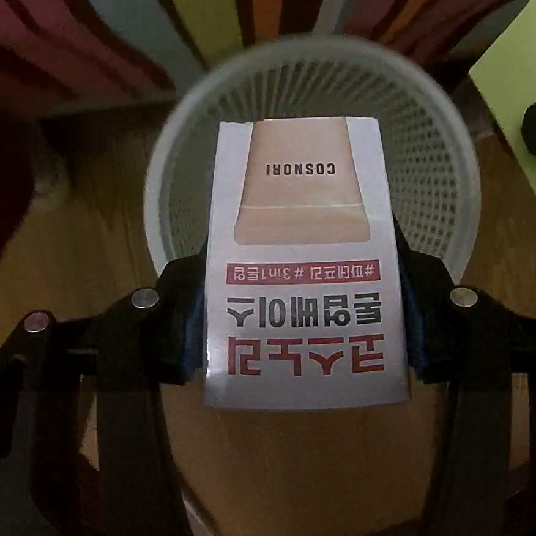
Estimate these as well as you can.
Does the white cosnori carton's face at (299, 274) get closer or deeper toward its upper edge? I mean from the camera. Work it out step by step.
Normal (right, down, forward): x=-0.08, y=-0.21, z=-0.98
Result: deeper

